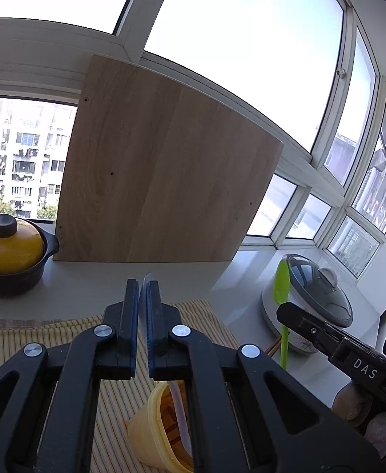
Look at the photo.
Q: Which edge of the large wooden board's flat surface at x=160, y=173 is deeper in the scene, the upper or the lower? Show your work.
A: Normal (right, down, forward): (0.52, 0.54, -0.66)
Result: Lower.
